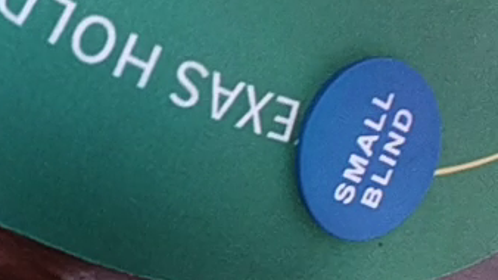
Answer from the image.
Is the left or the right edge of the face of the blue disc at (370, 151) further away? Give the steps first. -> Normal (right, down, forward): [0.39, 0.20, -0.90]
Result: The right edge
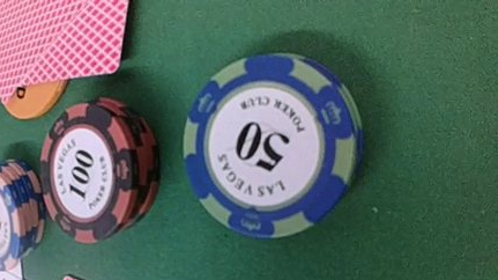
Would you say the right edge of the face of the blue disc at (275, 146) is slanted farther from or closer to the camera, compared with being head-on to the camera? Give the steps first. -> Normal (right, down, forward): [-0.44, -0.05, -0.90]
Result: Closer to the camera
